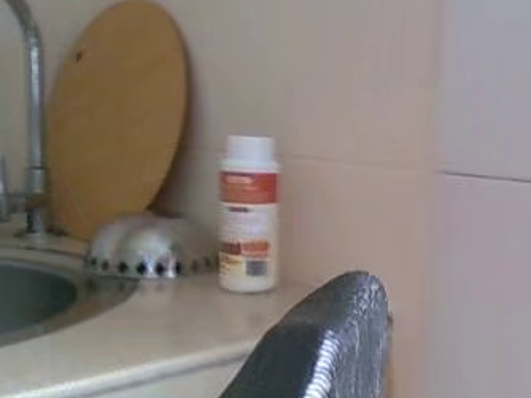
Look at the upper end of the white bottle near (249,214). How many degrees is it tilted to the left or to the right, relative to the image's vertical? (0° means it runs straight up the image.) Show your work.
Ends: upper (250,136); lower (248,292)
Result: 1 degree right

